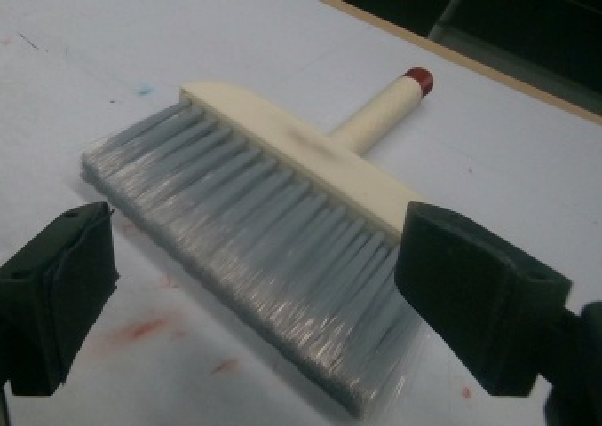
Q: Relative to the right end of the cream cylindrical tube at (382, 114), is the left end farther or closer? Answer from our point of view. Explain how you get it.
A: Ends: left (340, 150); right (429, 72)
Axis, right to left (right, down, forward): (-0.54, 0.52, -0.67)
Result: closer
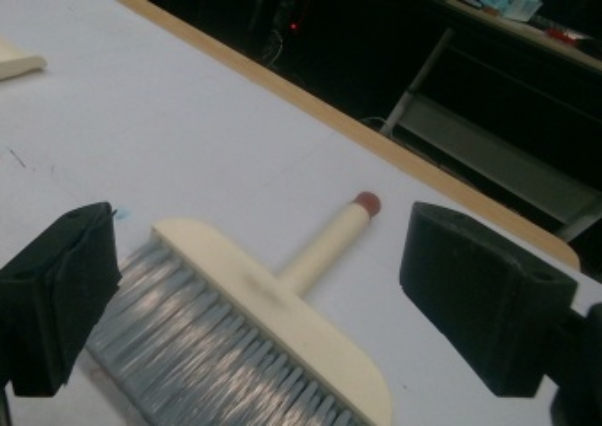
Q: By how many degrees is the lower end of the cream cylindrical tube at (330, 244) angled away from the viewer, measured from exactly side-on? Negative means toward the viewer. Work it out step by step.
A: Ends: lower (286, 290); upper (375, 196)
Axis, upper to lower (right, down, forward): (-0.51, 0.44, -0.74)
Result: -49
